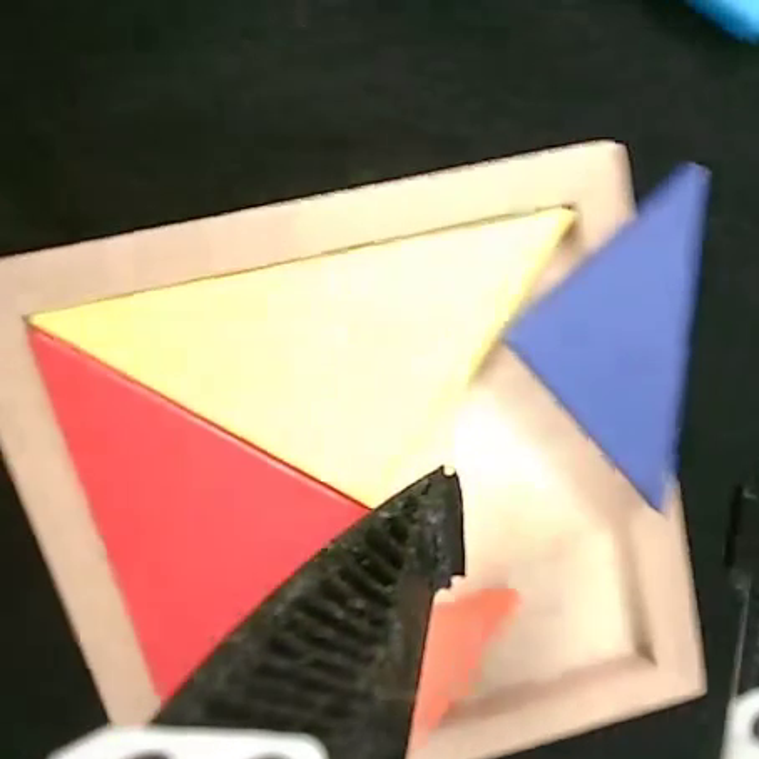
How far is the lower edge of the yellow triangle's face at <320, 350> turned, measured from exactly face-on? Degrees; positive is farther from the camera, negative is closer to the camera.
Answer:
12
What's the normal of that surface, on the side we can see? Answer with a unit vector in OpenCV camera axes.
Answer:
[0.02, 0.25, -0.97]
